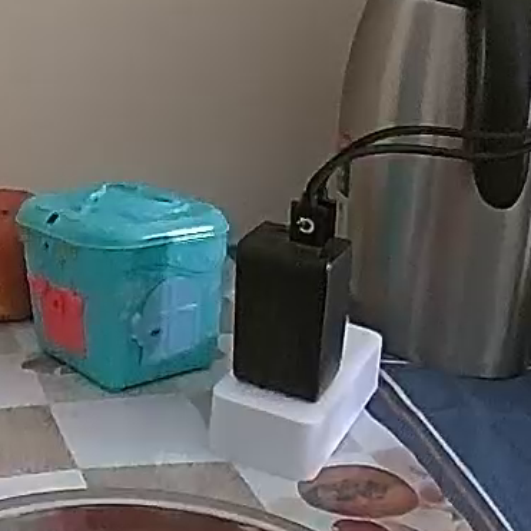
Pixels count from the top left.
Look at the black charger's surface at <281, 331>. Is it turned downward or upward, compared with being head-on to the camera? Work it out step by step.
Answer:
Normal (right, down, forward): [-0.30, 0.33, -0.90]
Result: down
